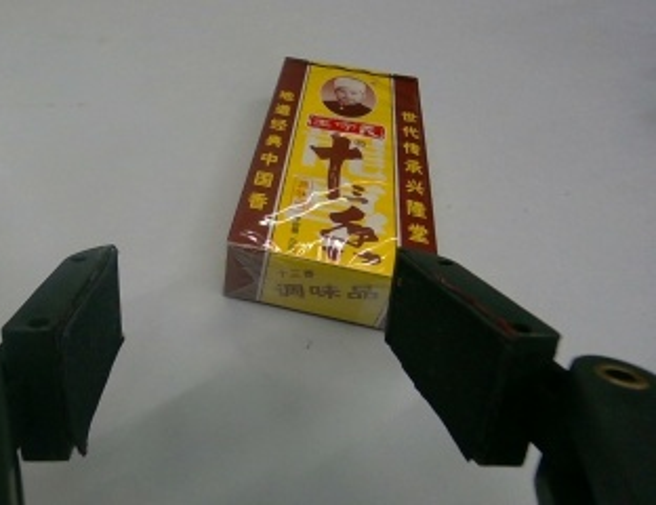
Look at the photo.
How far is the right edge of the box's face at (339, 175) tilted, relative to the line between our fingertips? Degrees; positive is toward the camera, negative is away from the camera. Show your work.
Normal (right, down, forward): [0.22, -0.66, -0.71]
Line between the fingertips: [0.97, 0.00, 0.25]
Result: -2
